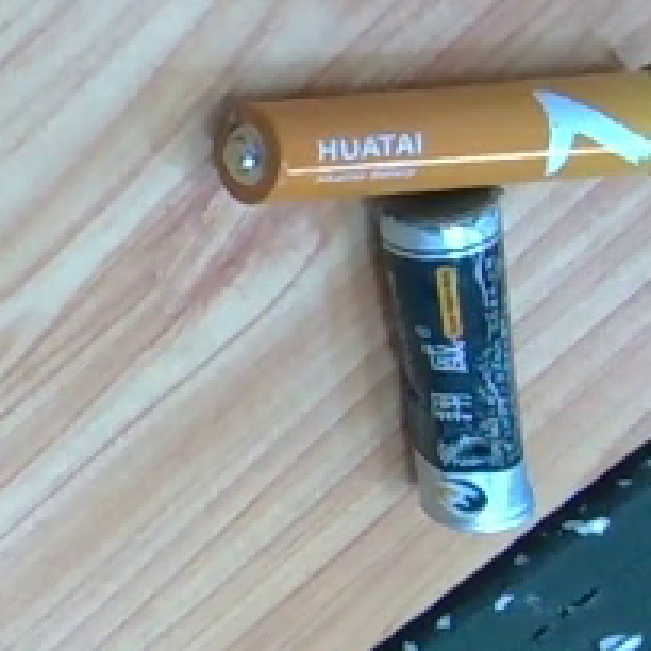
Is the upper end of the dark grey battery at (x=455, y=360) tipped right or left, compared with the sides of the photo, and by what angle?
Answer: left by 7 deg
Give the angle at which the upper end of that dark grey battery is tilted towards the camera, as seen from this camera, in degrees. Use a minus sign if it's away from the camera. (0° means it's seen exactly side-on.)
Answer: 39
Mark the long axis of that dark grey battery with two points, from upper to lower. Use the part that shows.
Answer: (x=434, y=194) and (x=477, y=531)
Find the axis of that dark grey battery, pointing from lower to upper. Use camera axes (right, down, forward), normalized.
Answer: [-0.10, -0.80, -0.60]
